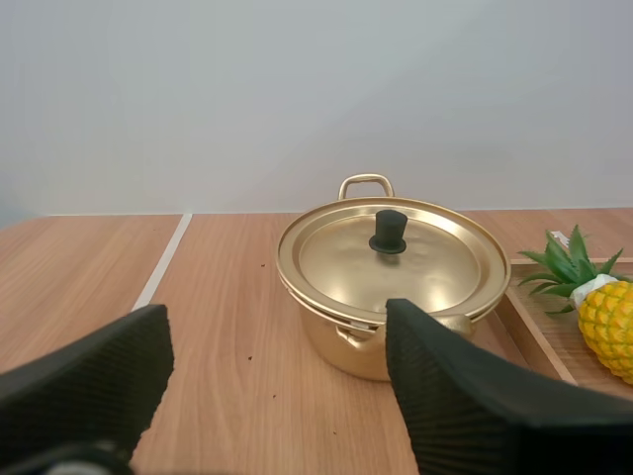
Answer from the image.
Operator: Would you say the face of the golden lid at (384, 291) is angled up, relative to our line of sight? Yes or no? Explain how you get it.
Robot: Normal (right, down, forward): x=-0.01, y=-0.85, z=-0.53
Result: yes
